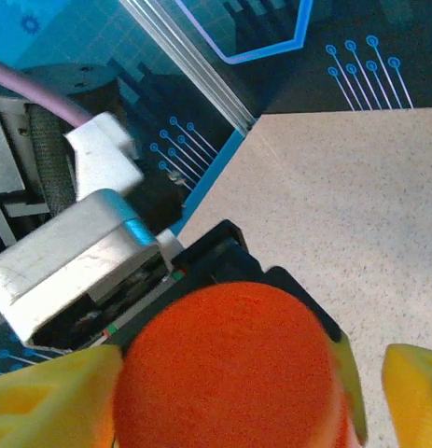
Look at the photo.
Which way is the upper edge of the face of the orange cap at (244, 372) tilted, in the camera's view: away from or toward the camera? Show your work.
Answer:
Normal (right, down, forward): x=-0.22, y=-0.73, z=-0.65
Result: Away
